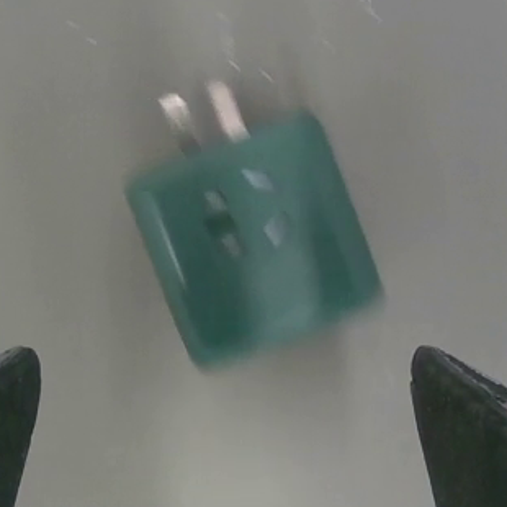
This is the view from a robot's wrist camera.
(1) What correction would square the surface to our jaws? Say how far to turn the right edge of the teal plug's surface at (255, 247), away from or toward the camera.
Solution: 0°
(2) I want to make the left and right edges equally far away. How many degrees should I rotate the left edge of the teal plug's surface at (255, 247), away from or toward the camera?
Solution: Turn it away from the camera by 3°
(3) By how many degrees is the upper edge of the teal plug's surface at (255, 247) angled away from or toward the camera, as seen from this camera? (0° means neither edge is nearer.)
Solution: Toward by 1°
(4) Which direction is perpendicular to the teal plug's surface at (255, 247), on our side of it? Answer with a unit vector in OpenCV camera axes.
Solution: [0.04, 0.03, -1.00]
